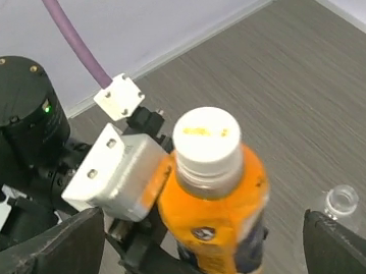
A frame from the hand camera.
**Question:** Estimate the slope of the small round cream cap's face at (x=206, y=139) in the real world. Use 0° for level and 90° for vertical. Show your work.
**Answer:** Normal (right, down, forward): (-0.05, -0.53, -0.85)
Up: (-0.14, -0.58, -0.80)
Result: 7°

